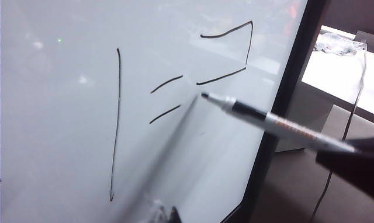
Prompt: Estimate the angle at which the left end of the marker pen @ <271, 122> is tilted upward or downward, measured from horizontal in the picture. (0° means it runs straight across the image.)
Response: up by 22 deg

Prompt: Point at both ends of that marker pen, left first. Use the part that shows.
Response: <201, 94> and <355, 156>

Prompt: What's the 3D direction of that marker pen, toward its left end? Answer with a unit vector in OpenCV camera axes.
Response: x=-0.87, y=-0.38, z=0.31

